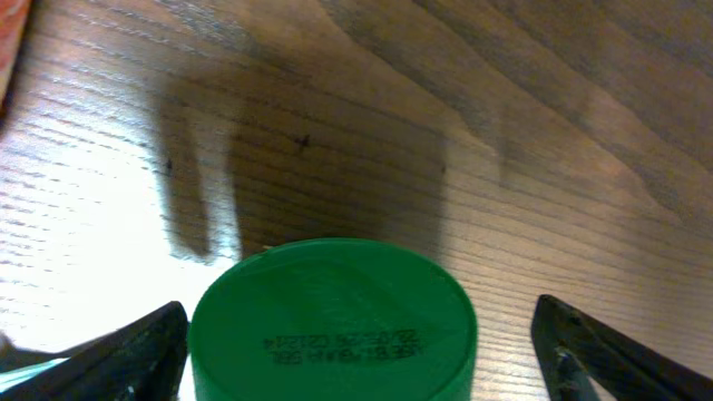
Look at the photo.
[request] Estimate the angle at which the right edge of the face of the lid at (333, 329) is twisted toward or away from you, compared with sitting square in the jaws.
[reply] 1° away from me
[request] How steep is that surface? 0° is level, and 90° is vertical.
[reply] 85°
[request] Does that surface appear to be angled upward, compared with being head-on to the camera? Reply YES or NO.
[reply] YES
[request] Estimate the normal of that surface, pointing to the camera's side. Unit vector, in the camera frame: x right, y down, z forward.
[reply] x=0.02, y=-0.90, z=-0.43
